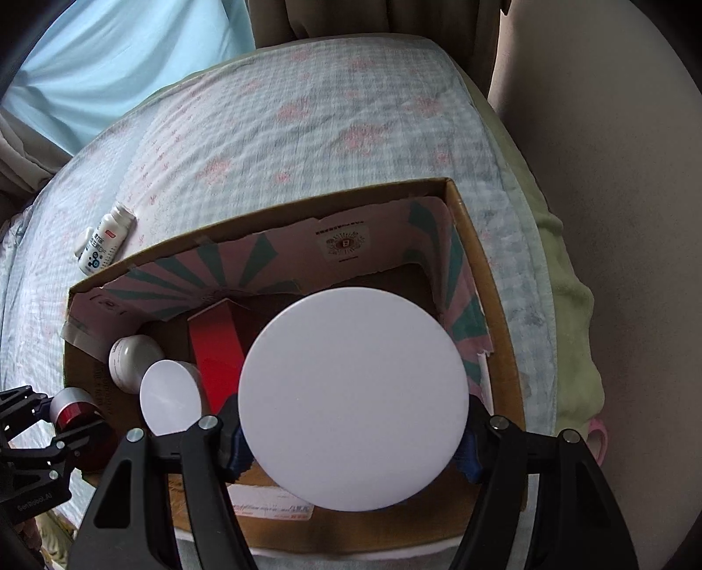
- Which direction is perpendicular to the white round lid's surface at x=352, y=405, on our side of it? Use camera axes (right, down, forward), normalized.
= [-0.02, -0.32, -0.95]
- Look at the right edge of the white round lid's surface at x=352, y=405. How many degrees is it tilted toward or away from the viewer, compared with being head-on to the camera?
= Toward the viewer by 1°
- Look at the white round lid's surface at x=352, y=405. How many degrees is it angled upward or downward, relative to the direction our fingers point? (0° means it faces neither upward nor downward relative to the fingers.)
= Upward by 30°
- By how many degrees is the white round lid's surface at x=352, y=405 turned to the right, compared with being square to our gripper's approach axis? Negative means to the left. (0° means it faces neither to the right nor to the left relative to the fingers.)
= -2
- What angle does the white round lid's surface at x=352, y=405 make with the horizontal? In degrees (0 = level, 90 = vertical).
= 5°
